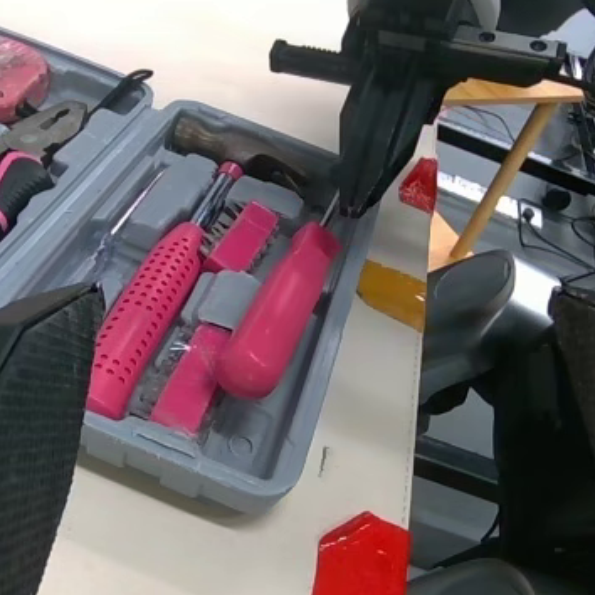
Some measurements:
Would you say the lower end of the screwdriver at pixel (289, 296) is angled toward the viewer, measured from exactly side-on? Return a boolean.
true

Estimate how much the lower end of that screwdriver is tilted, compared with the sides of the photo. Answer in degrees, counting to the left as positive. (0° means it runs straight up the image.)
28

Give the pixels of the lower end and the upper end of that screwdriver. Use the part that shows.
(235, 396) and (343, 196)

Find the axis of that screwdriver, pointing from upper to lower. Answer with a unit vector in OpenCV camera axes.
(-0.32, 0.61, -0.72)

